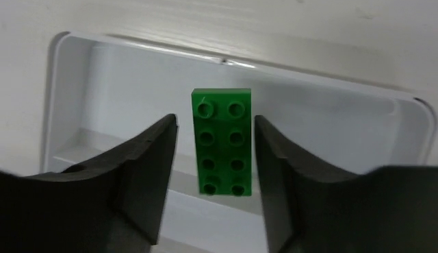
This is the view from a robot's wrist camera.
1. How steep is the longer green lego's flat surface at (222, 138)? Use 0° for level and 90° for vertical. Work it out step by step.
Normal (right, down, forward): (-0.06, 0.34, -0.94)
Up: (-0.21, 0.22, -0.95)
Result: 11°
